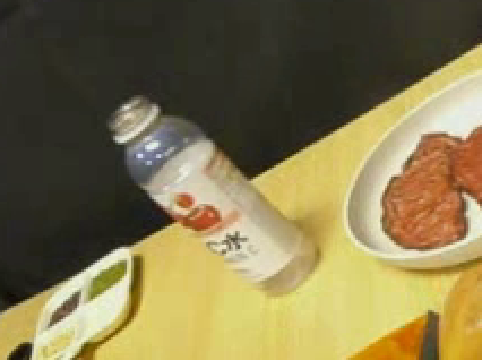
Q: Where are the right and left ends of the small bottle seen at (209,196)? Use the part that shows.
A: (304,279) and (119,108)
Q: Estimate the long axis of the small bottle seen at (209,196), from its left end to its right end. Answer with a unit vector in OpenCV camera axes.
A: (0.66, 0.70, 0.28)
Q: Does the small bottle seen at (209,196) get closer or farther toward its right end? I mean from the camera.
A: farther
